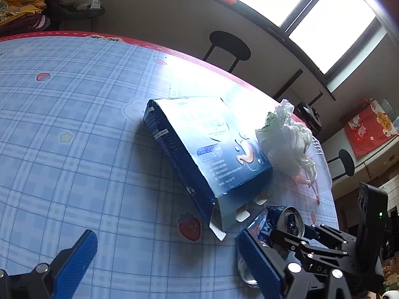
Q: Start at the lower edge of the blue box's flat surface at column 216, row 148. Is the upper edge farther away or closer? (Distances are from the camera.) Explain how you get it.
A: Normal (right, down, forward): x=0.43, y=-0.56, z=-0.71
Result: Farther away.
